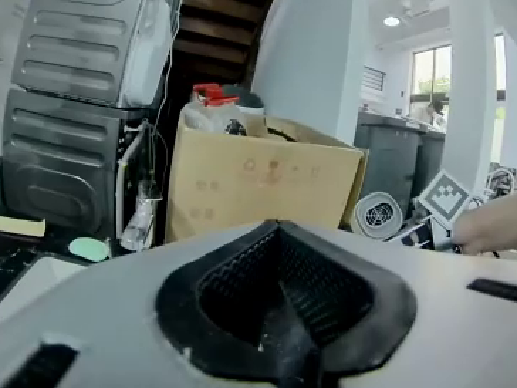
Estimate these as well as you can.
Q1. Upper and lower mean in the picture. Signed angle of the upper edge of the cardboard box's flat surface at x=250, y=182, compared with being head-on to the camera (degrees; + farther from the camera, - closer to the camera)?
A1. -25

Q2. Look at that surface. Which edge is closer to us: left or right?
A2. Left

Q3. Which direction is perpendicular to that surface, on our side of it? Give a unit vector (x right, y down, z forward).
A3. (0.25, 0.45, -0.86)

